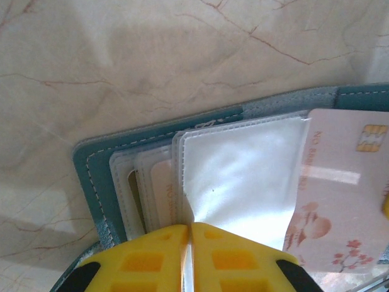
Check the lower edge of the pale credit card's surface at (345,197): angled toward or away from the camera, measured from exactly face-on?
Away
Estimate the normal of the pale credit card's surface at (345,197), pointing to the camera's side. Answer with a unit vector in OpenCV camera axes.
(0.00, 0.42, -0.91)
